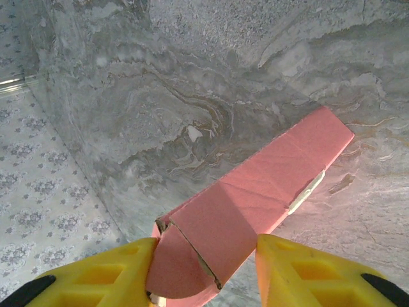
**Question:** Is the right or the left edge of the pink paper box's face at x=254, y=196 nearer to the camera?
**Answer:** Left.

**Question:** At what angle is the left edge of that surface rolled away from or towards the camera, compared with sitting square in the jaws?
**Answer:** 17 deg towards.

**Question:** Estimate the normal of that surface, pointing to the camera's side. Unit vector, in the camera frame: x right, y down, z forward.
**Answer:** [0.27, -0.58, -0.77]

